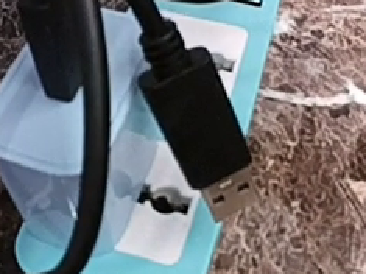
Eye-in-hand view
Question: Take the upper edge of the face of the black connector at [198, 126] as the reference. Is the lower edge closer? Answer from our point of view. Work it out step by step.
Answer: Normal (right, down, forward): [0.32, 0.45, -0.83]
Result: No

